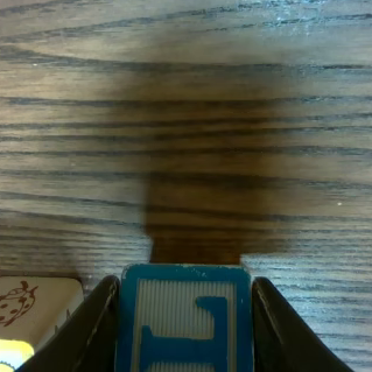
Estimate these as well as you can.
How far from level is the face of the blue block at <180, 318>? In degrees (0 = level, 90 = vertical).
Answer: 37°
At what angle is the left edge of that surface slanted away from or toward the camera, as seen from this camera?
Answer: 2° away
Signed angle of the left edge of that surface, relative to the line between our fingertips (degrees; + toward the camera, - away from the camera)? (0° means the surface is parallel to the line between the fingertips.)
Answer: -1
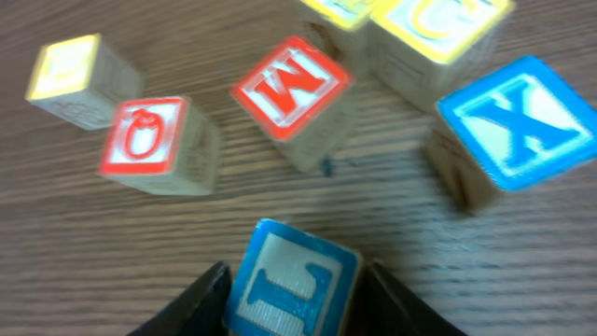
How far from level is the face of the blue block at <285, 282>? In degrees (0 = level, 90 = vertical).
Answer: 3°
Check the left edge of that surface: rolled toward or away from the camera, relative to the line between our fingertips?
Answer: away
